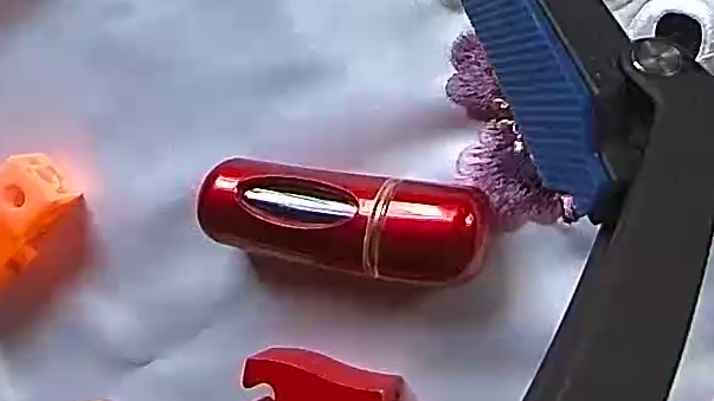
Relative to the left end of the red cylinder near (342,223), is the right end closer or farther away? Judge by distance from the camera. Closer.
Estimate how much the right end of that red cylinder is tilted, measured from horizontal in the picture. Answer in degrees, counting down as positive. 12
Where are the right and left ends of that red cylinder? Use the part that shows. (486,247) and (200,187)
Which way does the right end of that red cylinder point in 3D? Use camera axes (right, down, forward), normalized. x=0.91, y=0.21, z=-0.35
